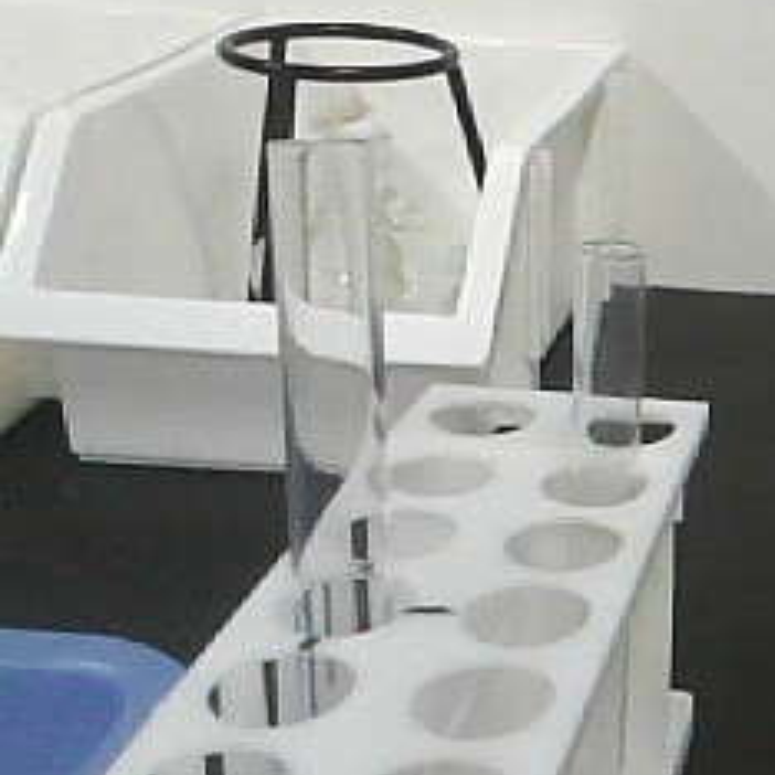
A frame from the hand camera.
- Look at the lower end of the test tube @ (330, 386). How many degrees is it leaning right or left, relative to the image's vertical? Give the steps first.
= Ends: lower (341, 635); upper (317, 140)
Result: 3 deg right
